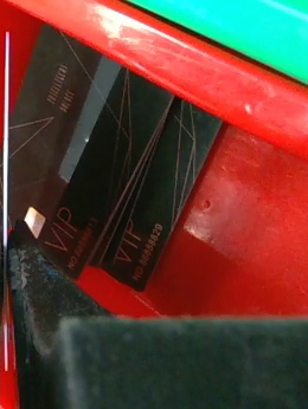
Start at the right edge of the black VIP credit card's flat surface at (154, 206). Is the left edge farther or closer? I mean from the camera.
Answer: Farther
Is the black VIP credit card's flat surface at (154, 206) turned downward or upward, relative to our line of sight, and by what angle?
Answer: Down by 19 degrees
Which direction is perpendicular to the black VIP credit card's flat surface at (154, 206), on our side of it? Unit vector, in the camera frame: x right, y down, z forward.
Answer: [-0.30, 0.30, -0.91]
